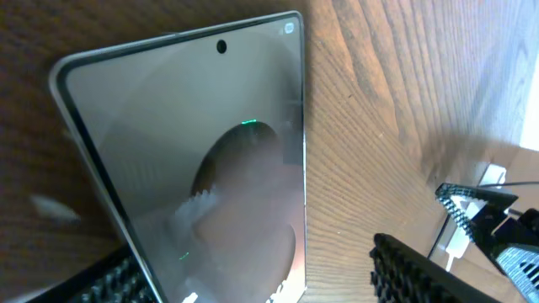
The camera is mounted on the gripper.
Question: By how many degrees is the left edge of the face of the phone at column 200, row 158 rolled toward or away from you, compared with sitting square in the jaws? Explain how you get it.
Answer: Normal (right, down, forward): [0.66, 0.32, -0.68]
Line between the fingertips: [1.00, 0.01, -0.01]
Result: Toward me by 42 degrees.

